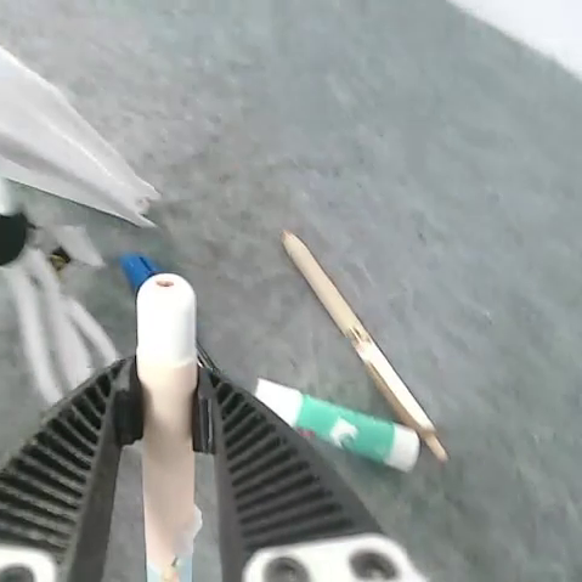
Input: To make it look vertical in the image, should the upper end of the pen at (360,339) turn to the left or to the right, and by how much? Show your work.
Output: Ends: upper (285,230); lower (444,461)
Result: Turn it 35 degrees right.
